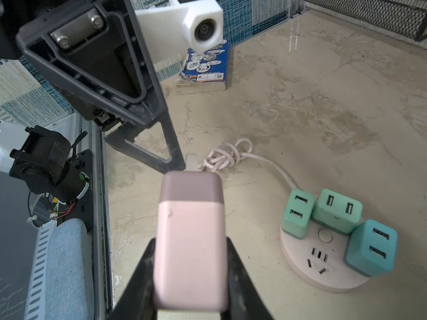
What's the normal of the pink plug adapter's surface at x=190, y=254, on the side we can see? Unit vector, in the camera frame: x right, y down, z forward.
x=0.07, y=-0.35, z=-0.93
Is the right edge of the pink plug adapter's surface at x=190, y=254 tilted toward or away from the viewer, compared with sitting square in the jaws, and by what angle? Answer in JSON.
{"direction": "toward", "degrees": 3}
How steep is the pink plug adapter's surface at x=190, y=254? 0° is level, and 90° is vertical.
19 degrees
